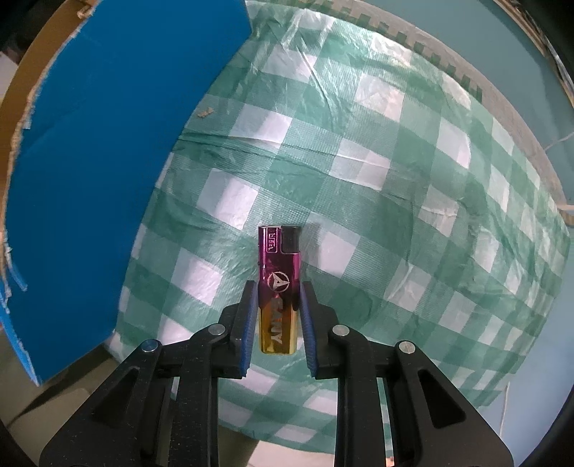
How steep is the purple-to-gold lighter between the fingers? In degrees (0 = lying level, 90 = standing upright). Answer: 3 degrees
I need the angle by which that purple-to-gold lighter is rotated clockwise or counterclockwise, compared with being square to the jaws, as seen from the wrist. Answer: 0 degrees
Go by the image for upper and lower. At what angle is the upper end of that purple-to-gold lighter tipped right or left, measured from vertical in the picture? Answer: 0 degrees
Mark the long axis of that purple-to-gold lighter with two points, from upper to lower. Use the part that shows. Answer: <278, 226> and <278, 354>
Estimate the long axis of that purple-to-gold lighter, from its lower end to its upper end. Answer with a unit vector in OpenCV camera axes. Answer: (0.00, -1.00, -0.03)
